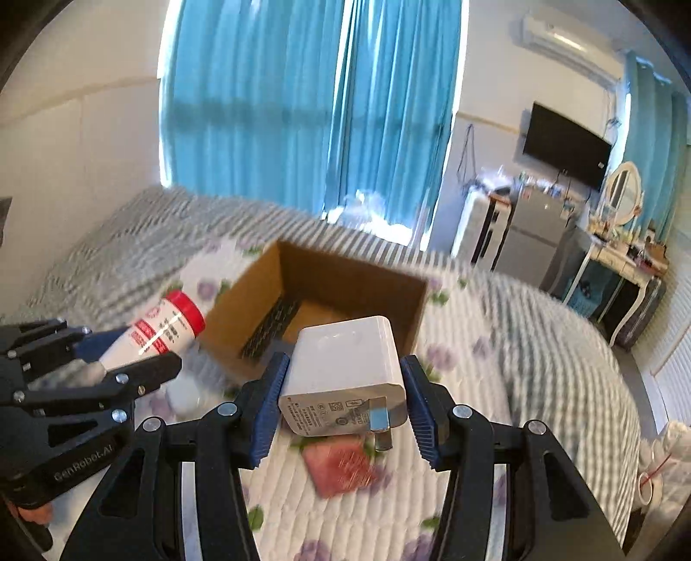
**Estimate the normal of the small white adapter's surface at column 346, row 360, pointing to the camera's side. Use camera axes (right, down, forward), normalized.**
[-0.17, -0.92, -0.35]

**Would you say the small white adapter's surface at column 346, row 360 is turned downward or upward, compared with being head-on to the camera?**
upward

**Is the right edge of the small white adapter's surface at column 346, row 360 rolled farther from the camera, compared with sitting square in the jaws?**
no

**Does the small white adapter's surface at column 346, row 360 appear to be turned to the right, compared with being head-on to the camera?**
no

